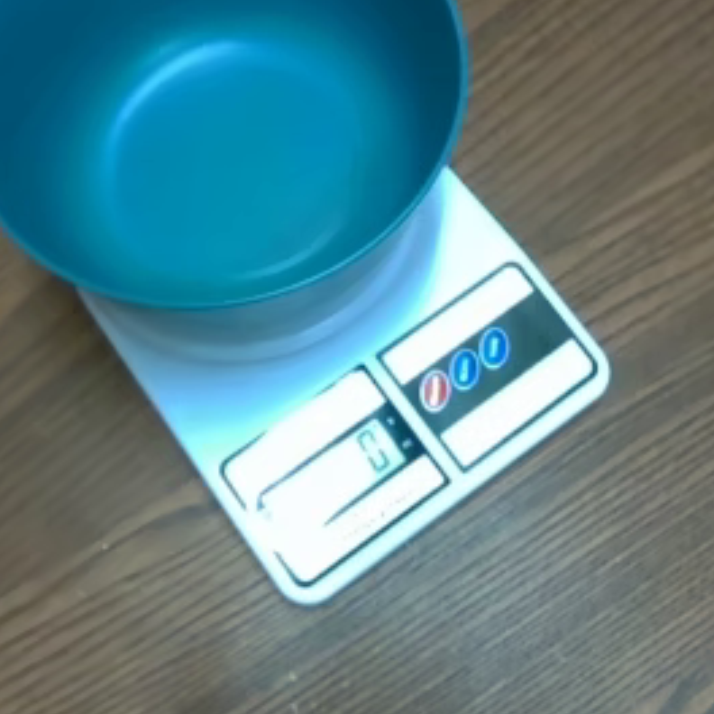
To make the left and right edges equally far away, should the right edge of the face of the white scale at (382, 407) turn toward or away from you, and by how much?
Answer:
turn it toward me by 4 deg
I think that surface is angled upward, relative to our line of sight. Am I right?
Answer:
yep
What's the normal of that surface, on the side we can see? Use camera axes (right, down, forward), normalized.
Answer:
(0.03, -0.25, -0.97)
